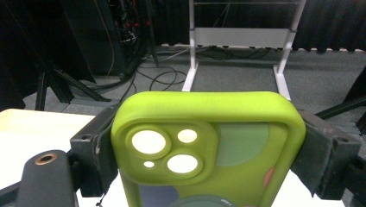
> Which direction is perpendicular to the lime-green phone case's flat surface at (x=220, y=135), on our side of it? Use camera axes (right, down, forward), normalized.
(0.03, 0.46, -0.89)
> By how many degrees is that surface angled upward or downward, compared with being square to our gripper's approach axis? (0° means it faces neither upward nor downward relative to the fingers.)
down by 9°
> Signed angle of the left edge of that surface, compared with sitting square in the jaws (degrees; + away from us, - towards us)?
-2
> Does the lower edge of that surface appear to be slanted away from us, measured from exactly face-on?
yes
